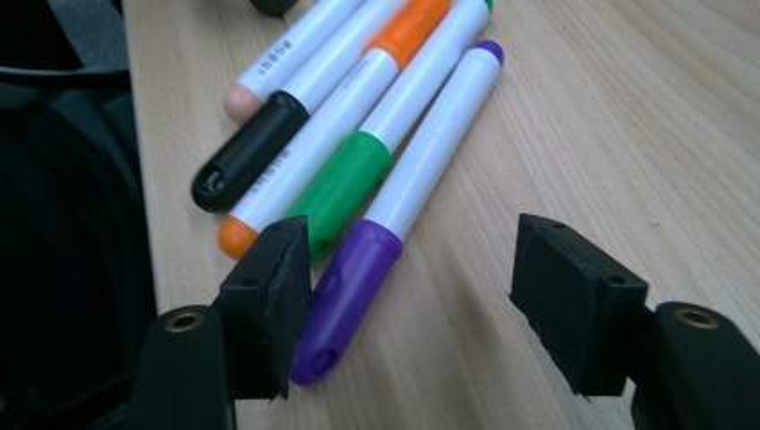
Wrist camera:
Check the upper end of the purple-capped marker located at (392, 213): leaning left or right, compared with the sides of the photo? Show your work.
Ends: upper (491, 40); lower (295, 382)
Result: right
